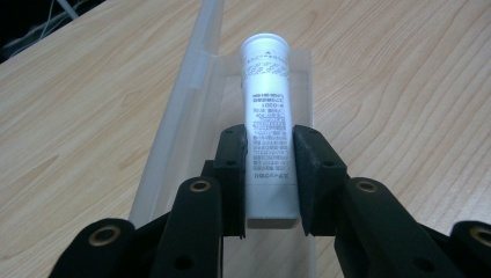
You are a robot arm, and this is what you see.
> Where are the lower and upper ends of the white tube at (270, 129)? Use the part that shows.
(276, 223) and (263, 33)
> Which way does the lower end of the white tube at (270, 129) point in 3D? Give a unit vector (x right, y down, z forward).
x=0.03, y=0.92, z=-0.39
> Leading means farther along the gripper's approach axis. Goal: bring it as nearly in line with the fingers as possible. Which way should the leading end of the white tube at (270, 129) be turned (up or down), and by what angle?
Turn it 50° down.
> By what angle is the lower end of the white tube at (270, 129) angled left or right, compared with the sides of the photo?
4° right.
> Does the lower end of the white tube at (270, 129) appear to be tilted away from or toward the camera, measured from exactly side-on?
Toward.
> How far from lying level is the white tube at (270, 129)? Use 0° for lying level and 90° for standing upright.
8°.
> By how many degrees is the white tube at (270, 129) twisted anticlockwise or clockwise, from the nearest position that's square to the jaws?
2° anticlockwise.
